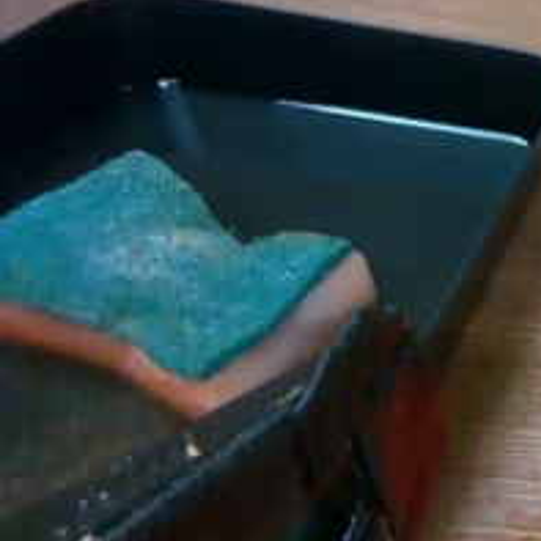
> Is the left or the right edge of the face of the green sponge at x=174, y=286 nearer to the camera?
Right.
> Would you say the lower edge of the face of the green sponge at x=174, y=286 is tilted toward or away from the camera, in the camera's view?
Toward.
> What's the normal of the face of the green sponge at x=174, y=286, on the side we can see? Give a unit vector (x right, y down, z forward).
(-0.27, -0.63, -0.73)
